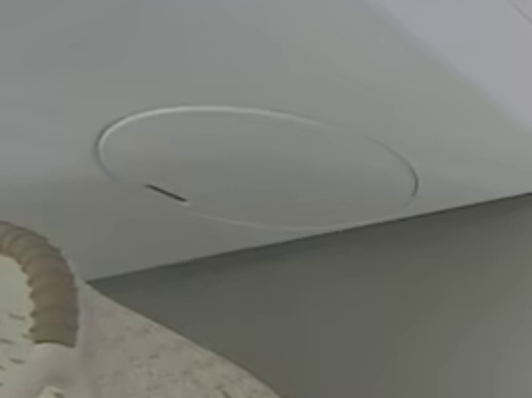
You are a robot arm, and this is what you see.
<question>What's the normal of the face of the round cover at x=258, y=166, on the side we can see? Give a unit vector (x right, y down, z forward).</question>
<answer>(-0.19, 0.90, -0.40)</answer>
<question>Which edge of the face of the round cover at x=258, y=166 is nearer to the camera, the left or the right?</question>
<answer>Right</answer>
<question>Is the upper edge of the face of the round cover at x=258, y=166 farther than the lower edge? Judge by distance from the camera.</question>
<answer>No</answer>
